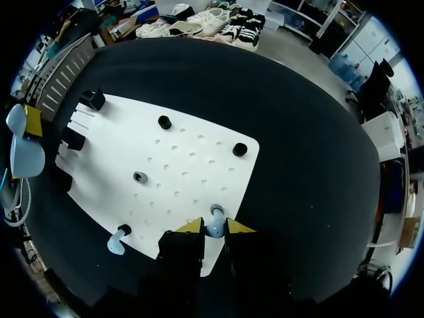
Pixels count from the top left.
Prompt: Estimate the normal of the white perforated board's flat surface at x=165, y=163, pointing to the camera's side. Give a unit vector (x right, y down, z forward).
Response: (0.04, -0.20, -0.98)

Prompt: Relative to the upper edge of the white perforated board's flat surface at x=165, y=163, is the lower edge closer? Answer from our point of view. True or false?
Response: True

